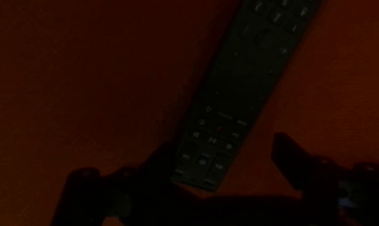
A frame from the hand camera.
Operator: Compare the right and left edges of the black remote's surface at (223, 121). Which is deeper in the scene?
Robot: the right edge
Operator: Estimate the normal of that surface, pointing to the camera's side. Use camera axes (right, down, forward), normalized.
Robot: (0.17, 0.26, -0.95)
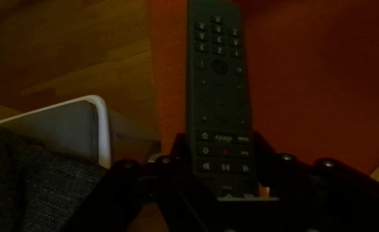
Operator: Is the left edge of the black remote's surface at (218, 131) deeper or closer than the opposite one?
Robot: closer
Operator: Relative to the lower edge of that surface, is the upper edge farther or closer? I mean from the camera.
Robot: farther
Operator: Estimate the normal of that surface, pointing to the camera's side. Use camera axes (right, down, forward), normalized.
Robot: (0.21, -0.38, -0.90)
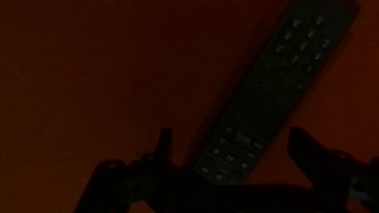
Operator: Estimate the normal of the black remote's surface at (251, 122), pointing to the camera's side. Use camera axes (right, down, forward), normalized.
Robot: (0.01, 0.14, -0.99)
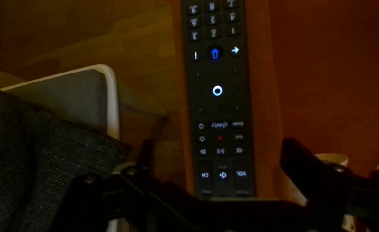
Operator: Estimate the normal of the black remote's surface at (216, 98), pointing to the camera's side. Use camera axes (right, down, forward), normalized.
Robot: (-0.16, 0.01, -0.99)
